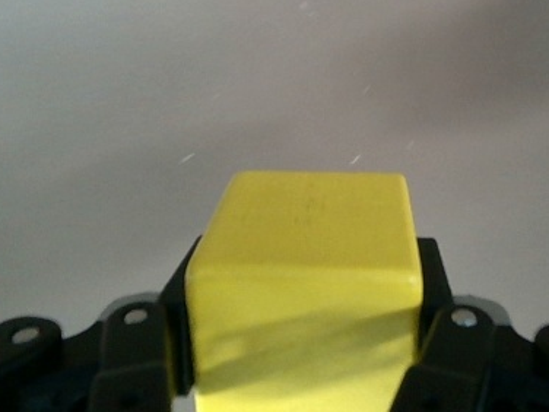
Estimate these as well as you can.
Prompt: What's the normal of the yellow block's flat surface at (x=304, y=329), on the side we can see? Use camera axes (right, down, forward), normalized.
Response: (-0.13, 0.43, -0.89)

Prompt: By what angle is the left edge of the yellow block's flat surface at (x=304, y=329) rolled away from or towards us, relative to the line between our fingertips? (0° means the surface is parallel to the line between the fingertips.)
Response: 1 deg away from us

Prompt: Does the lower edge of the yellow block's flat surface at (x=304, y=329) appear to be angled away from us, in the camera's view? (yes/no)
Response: Yes

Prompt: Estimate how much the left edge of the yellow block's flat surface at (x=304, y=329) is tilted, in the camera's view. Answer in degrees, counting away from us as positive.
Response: 6

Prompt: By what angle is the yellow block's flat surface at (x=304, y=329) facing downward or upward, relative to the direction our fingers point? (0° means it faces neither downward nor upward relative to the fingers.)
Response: 5 deg downward

